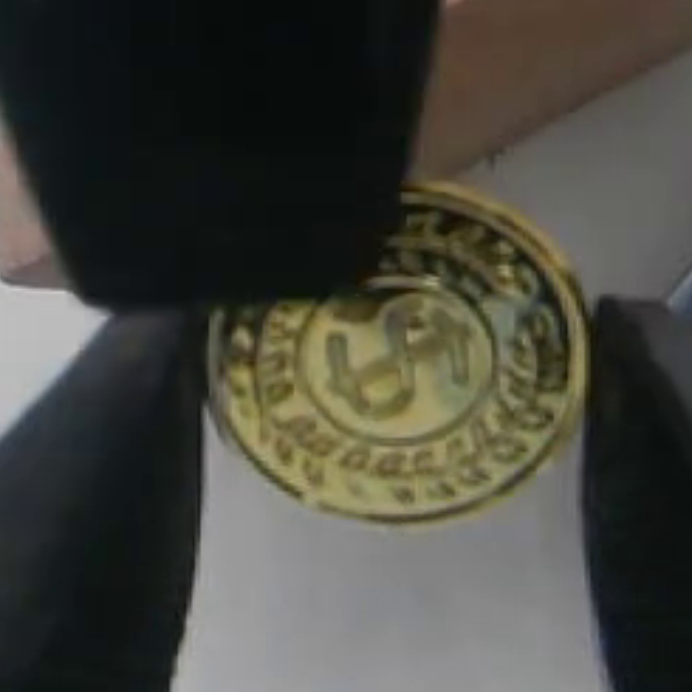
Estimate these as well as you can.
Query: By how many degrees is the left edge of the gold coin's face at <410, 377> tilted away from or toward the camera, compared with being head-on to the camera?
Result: 2° away from the camera.
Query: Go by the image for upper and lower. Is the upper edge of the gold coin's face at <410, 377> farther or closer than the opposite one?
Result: Closer.
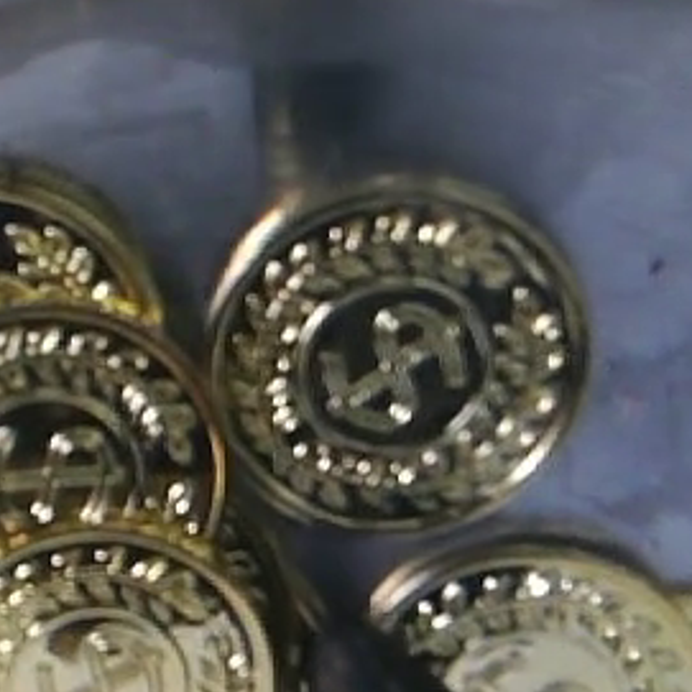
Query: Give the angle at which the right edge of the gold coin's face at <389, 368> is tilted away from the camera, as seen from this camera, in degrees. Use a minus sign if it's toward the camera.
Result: 8
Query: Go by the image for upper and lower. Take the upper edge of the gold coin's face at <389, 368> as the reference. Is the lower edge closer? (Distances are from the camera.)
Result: No.
